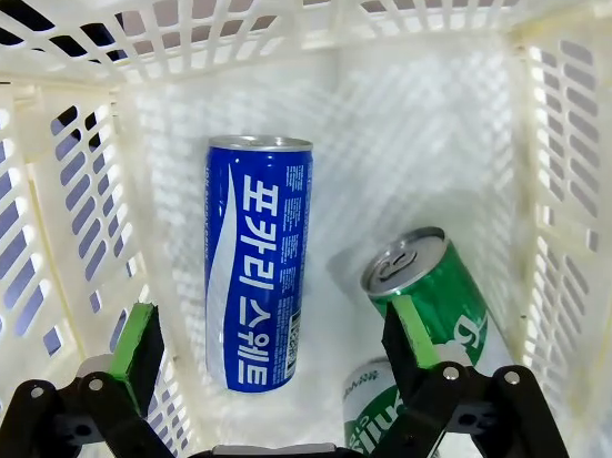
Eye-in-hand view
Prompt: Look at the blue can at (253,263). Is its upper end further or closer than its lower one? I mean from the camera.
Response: closer

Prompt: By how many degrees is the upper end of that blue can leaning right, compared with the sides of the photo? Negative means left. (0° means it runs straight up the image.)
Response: 1

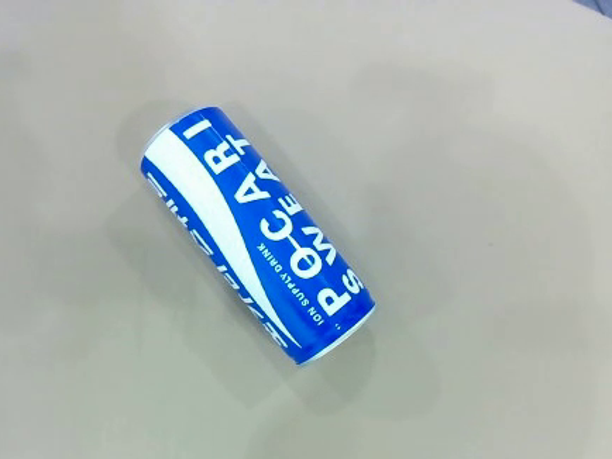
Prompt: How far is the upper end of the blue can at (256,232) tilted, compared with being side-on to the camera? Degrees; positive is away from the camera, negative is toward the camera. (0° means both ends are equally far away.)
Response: 8

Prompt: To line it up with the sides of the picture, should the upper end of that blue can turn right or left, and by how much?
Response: turn it right by 37°

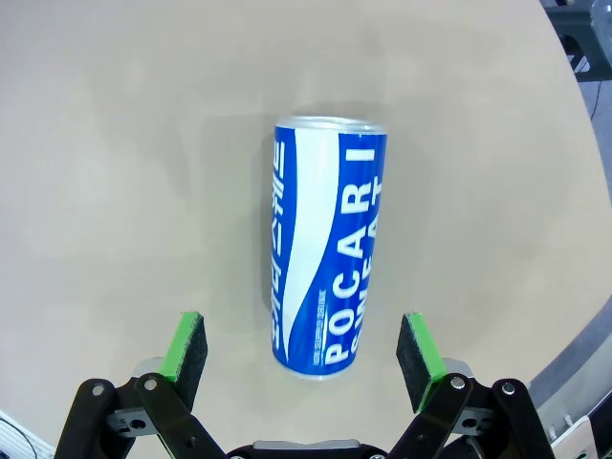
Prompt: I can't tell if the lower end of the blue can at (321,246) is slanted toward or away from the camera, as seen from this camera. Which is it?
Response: away

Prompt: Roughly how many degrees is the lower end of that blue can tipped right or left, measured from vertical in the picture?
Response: left by 4°

